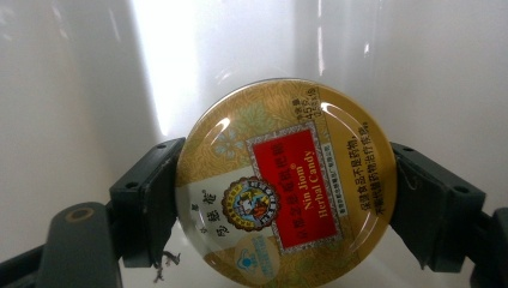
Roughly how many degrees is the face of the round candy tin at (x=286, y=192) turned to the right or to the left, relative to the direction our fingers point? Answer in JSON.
{"direction": "none", "degrees": 0}
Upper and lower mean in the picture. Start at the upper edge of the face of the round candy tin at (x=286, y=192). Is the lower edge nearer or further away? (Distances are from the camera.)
Further away.
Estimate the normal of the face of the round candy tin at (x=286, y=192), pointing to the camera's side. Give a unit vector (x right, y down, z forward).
x=0.01, y=0.18, z=-0.98
